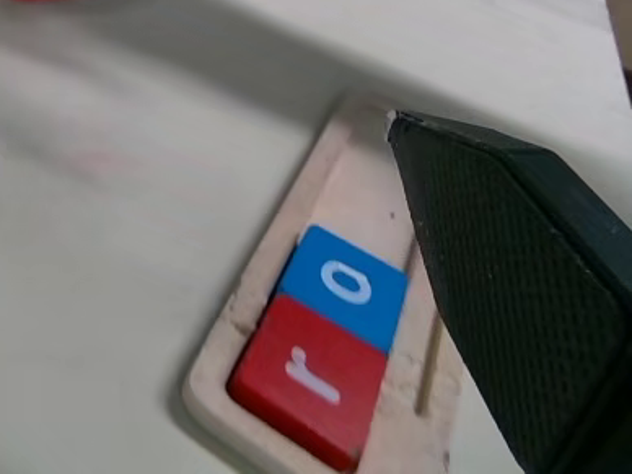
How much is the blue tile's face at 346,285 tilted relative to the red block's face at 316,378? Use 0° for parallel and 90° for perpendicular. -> 1 degree
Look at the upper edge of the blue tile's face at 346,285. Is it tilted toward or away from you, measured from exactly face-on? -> away
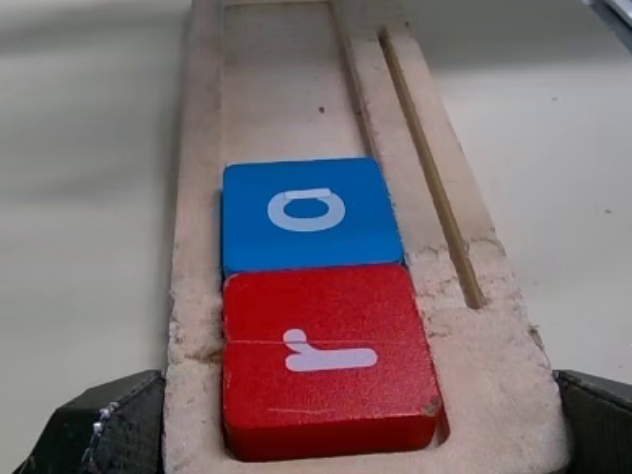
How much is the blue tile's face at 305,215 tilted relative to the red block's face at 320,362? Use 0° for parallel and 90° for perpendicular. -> 0 degrees
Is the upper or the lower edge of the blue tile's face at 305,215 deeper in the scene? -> upper
